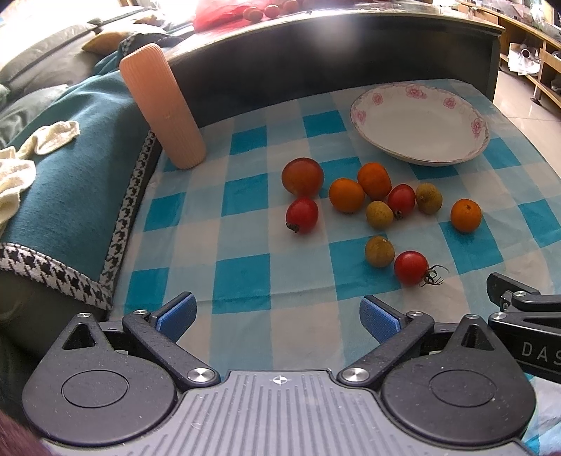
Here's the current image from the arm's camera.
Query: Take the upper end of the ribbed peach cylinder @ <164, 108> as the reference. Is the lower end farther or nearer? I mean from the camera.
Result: farther
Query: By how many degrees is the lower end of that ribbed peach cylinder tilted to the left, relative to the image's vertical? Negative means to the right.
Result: -28
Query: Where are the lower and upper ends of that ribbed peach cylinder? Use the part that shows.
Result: <195, 165> and <135, 50>
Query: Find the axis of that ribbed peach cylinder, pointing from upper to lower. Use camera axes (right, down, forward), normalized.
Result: (0.21, 0.58, 0.79)
